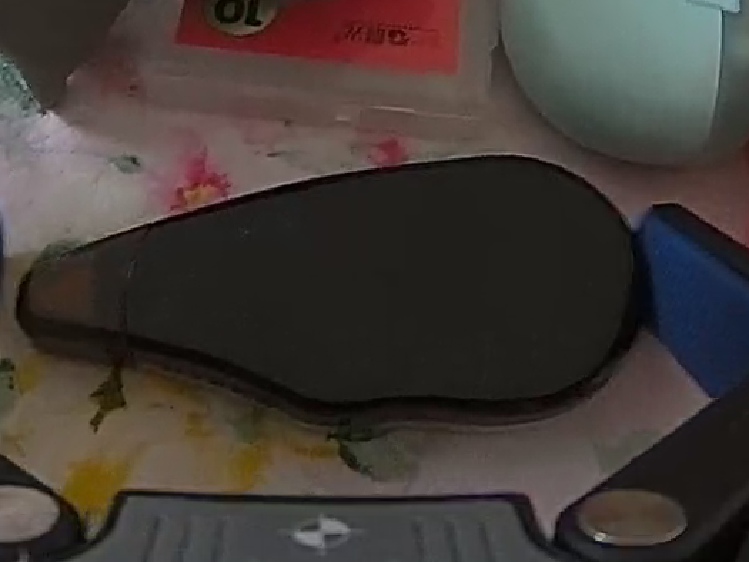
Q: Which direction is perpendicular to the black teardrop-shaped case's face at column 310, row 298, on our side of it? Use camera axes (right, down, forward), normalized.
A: (-0.01, 0.08, -1.00)
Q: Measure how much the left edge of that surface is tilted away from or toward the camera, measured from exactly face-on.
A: away from the camera by 4 degrees
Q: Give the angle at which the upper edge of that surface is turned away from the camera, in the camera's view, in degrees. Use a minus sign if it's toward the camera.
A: -6
